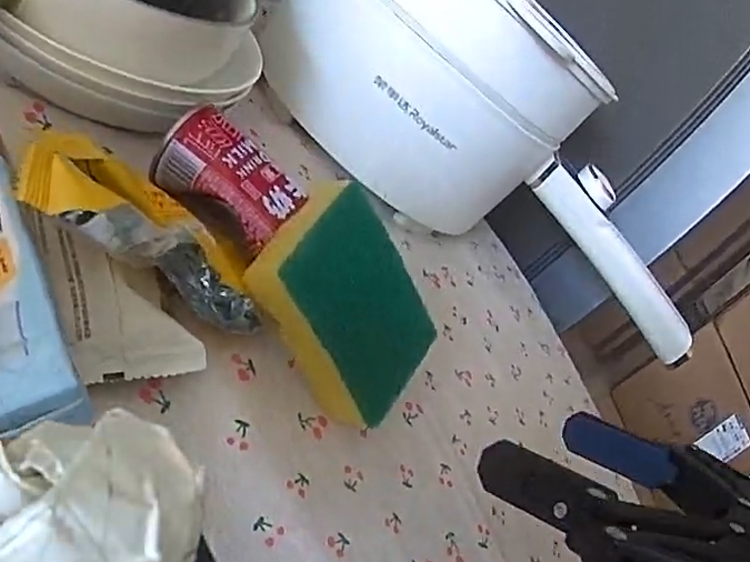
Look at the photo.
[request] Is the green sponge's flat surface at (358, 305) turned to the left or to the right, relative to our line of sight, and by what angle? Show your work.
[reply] Normal (right, down, forward): x=0.70, y=-0.03, z=-0.71
Result: to the right by 43 degrees
